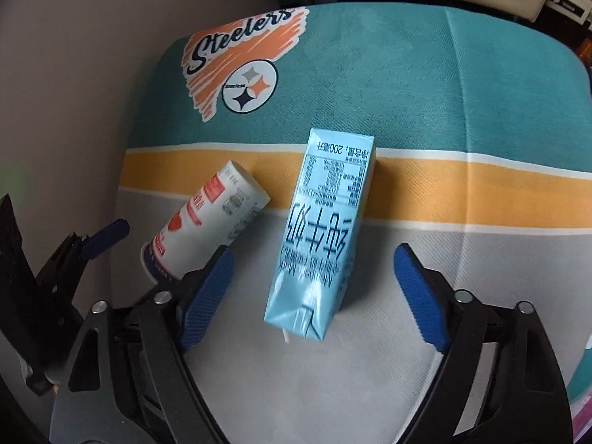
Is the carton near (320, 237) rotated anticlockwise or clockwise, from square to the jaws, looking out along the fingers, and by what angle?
13 degrees clockwise.
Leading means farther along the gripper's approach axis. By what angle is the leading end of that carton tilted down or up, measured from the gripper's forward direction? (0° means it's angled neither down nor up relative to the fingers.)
70 degrees up.
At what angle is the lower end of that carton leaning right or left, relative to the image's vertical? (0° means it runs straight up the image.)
13 degrees left.
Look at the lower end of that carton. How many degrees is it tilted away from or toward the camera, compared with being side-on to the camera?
8 degrees away.
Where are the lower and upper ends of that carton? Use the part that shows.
(294, 343) and (343, 129)
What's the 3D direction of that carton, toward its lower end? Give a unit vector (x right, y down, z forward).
x=-0.22, y=0.97, z=0.07
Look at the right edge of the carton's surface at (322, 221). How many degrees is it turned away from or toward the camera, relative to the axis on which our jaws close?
16 degrees toward.
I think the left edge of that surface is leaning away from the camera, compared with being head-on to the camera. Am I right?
Yes.
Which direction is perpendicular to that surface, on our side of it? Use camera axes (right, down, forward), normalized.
x=-0.34, y=-0.02, z=-0.94
